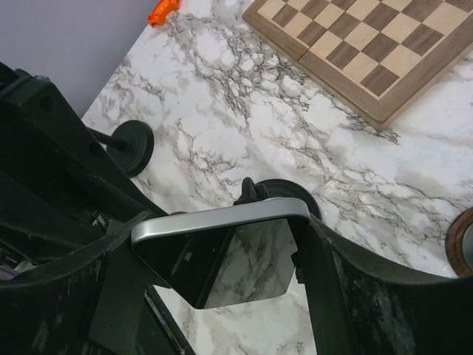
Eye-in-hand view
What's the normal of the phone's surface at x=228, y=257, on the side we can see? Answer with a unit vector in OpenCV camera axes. x=0.20, y=0.68, z=-0.70
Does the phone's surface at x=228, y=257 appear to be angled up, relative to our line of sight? No
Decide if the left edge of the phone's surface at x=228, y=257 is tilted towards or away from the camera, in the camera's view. Towards the camera
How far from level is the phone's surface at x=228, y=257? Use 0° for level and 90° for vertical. 69 degrees
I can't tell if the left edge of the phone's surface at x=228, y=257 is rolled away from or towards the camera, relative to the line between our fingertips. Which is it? Towards the camera
